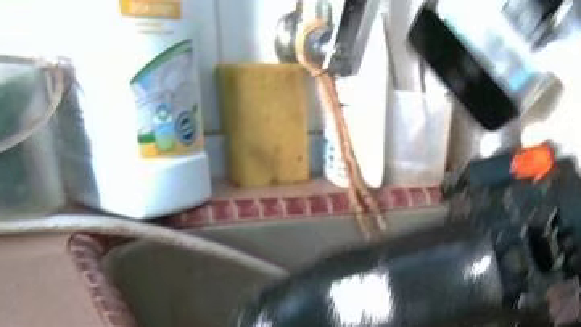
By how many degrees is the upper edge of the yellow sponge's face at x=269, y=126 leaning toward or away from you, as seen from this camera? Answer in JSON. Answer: {"direction": "toward", "degrees": 6}
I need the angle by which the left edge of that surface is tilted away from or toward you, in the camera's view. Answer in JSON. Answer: {"direction": "toward", "degrees": 22}
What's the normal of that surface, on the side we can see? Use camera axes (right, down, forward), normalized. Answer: x=0.40, y=0.14, z=-0.90
